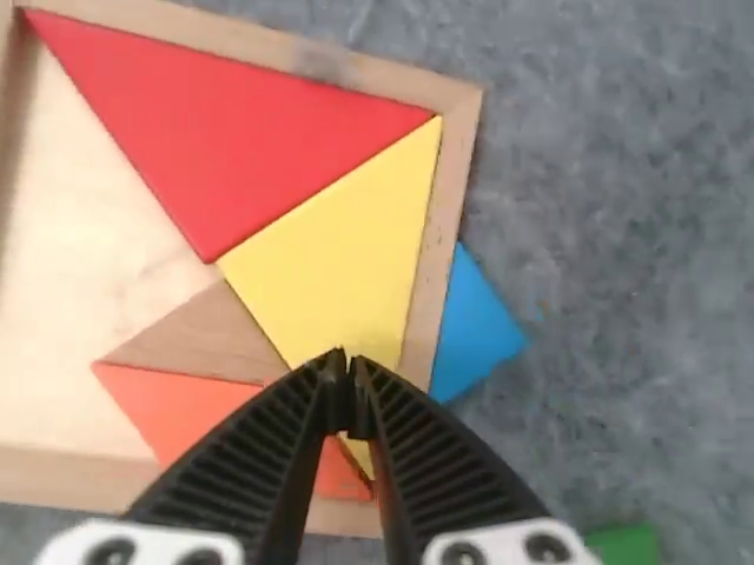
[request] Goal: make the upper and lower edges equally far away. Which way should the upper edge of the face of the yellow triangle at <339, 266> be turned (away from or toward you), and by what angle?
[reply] Turn it 1° toward me.
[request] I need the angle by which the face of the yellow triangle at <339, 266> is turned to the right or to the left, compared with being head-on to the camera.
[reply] 6° right.
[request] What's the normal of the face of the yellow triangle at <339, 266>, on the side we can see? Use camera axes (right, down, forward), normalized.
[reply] [0.18, 0.00, -0.98]
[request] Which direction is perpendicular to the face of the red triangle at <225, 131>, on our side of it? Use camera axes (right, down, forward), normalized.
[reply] [0.16, -0.01, -0.99]
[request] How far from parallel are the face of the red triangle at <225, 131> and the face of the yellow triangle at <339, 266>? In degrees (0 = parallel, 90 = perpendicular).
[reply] 1°.
